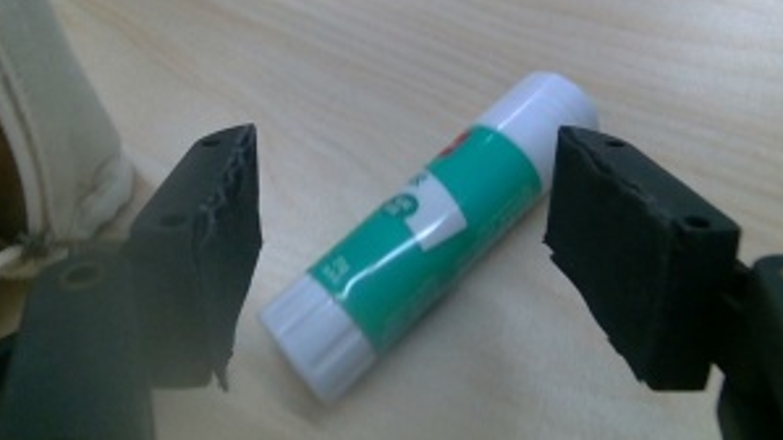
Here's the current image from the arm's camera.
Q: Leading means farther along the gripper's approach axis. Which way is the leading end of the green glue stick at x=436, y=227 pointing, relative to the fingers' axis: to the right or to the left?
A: right
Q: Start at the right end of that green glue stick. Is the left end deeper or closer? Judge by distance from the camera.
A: closer
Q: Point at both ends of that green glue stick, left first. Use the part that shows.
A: x=294, y=368 and x=576, y=87
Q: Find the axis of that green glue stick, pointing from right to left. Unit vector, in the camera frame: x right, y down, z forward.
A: (-0.70, 0.66, -0.28)
